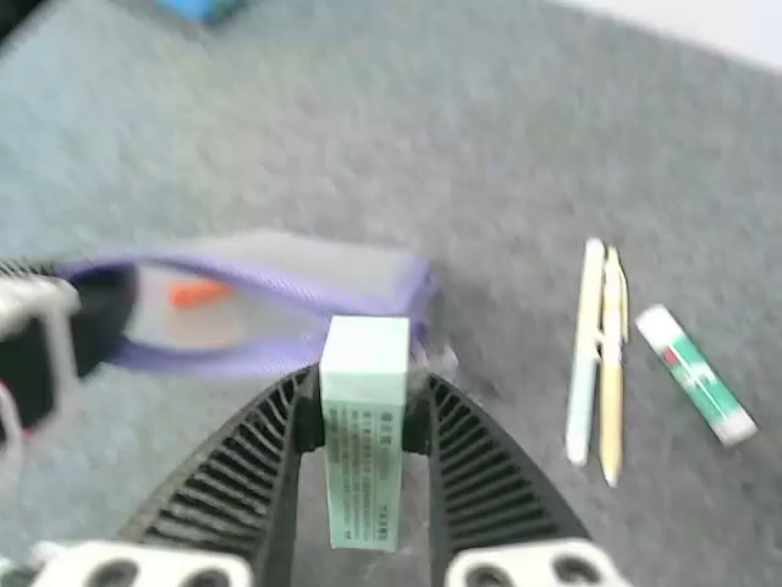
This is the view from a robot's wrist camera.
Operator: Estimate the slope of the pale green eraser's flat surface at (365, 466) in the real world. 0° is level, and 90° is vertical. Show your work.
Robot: Normal (right, down, forward): (-0.05, 0.54, -0.84)
Up: (-0.17, -0.41, -0.89)
Result: 58°
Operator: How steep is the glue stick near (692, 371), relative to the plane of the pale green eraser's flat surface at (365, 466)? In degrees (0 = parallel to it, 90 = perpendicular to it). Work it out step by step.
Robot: Ends: upper (644, 310); lower (744, 439)
Axis, lower to upper (right, down, forward): (-0.38, -0.77, 0.51)
Other normal: (-0.05, 0.54, -0.84)
Result: 55°
